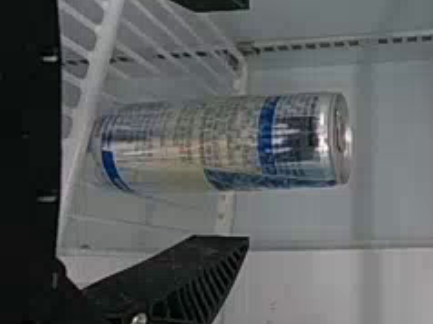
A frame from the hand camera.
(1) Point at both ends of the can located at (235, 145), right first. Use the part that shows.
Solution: (352, 140) and (90, 151)
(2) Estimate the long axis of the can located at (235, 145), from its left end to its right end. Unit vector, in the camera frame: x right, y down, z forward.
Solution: x=0.89, y=-0.02, z=-0.46
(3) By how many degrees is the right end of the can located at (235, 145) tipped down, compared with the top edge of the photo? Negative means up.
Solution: -2
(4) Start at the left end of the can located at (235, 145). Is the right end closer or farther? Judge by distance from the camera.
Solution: Closer.
